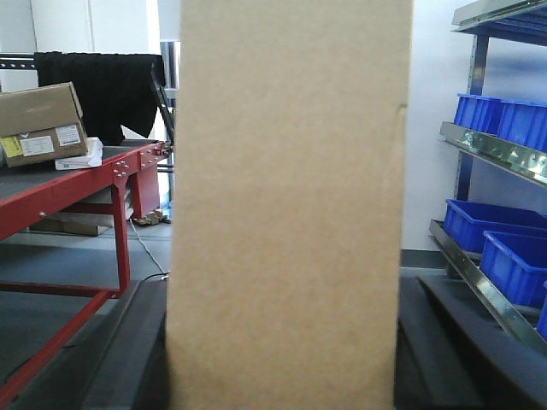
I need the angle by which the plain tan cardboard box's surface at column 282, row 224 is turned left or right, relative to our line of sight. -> 0 deg.
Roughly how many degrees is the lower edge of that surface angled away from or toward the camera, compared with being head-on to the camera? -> Away from the camera by 5 deg.
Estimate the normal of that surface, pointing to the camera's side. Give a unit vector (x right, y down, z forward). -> (-0.03, 0.05, -1.00)
